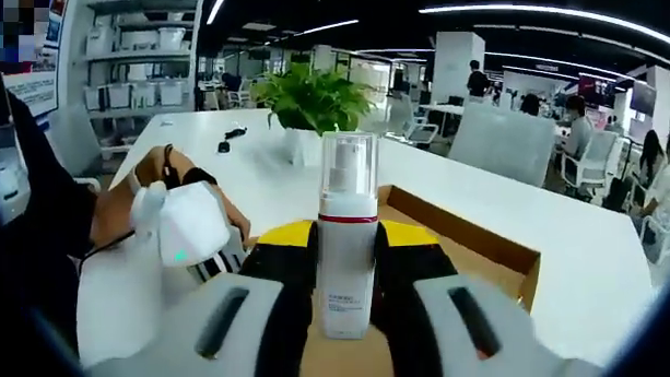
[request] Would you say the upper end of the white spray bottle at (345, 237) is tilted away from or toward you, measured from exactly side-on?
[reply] toward
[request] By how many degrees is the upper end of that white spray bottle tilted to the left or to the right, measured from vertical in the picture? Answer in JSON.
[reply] {"direction": "right", "degrees": 1}
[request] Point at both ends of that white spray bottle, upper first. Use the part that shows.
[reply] (347, 132) and (342, 338)
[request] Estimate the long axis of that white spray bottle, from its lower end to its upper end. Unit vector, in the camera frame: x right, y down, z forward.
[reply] x=0.01, y=-0.99, z=-0.12
